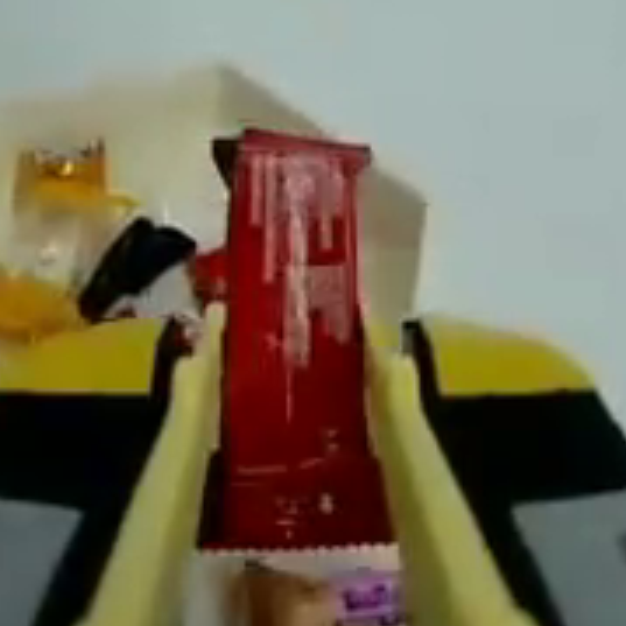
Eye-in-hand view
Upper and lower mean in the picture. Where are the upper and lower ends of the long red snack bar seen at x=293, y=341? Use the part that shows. x=294, y=130 and x=293, y=548
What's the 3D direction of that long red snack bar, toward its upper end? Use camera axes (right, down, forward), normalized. [-0.02, -0.80, 0.61]
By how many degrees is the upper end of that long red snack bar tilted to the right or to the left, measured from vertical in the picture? 0°
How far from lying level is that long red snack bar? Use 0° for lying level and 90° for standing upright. 9°
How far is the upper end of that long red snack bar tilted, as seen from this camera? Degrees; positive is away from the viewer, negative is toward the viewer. 39
